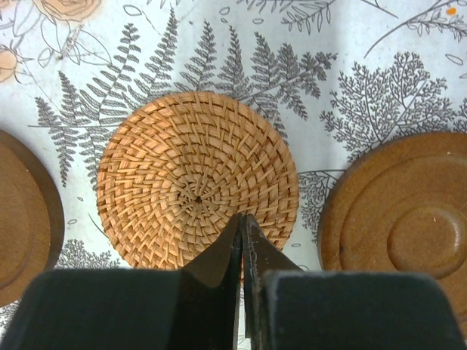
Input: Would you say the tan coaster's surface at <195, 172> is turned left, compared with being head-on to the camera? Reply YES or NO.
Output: YES
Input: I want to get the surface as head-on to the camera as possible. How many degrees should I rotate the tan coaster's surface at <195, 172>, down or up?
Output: turn it 8 degrees up
